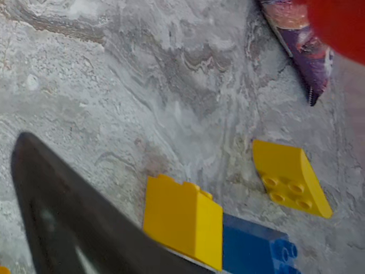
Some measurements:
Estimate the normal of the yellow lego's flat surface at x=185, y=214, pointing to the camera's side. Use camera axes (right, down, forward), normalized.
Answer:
(-0.34, -0.22, -0.91)
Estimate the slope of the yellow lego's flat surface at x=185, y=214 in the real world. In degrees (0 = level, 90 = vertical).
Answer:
87 degrees
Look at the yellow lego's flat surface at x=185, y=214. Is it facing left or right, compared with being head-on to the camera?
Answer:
left
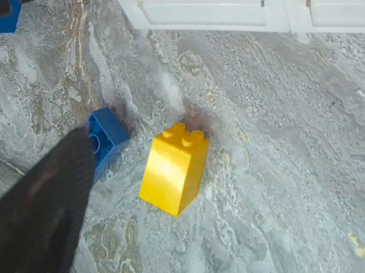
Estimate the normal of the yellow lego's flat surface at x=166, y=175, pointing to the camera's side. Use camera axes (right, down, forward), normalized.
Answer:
(-0.44, 0.23, -0.87)
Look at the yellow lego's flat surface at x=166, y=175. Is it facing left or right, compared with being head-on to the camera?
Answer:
left
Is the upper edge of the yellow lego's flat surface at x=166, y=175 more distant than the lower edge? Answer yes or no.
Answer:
no
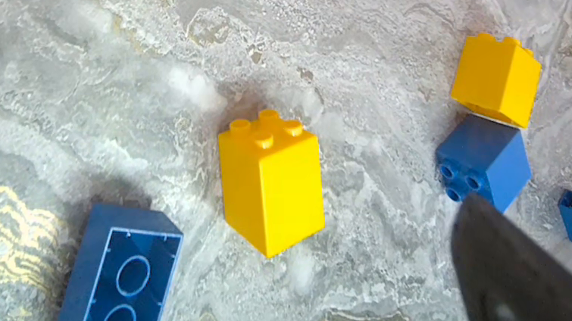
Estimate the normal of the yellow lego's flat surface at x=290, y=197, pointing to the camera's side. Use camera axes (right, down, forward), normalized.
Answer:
(0.62, 0.31, -0.72)
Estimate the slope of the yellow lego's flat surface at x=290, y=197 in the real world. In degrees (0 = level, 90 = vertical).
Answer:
1 degree
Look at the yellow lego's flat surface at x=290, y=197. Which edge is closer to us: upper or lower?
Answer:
the upper edge
